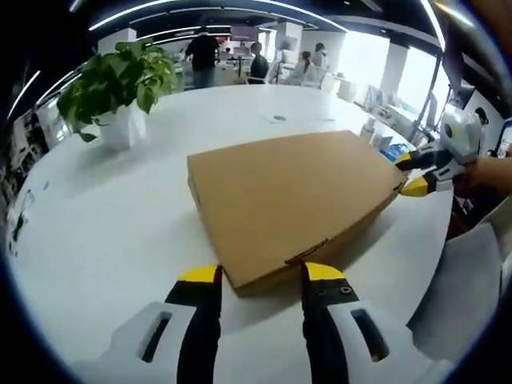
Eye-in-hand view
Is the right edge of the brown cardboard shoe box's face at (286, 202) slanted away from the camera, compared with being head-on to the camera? yes
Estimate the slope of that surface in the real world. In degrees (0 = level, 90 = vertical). 2°
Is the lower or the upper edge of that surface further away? upper
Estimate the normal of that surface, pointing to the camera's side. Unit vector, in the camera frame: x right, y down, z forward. [0.07, -0.66, -0.74]
